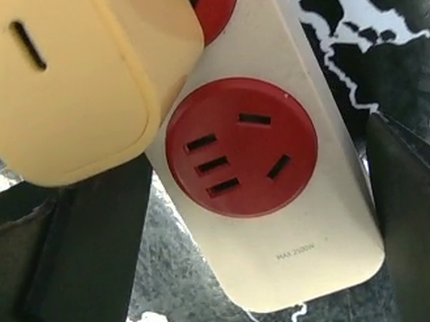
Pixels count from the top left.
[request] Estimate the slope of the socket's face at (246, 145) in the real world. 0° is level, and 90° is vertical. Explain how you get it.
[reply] Normal (right, down, forward): x=-0.12, y=0.49, z=-0.86
Up: x=-0.13, y=0.47, z=-0.87
Result: 1 degree
